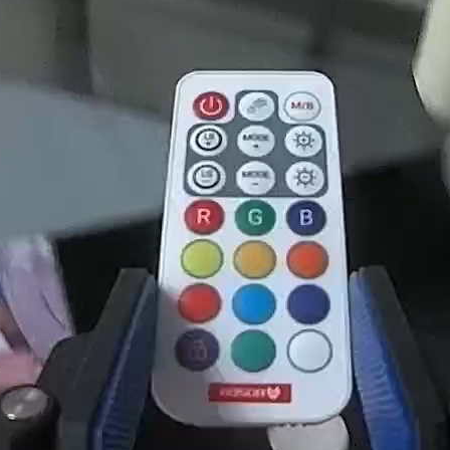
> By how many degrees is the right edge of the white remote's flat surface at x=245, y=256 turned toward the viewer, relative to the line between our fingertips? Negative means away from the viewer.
3
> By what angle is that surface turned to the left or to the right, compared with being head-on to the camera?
3 degrees left
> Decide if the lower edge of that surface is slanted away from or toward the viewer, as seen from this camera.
Toward
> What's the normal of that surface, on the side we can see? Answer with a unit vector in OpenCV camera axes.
x=-0.08, y=-0.39, z=-0.92
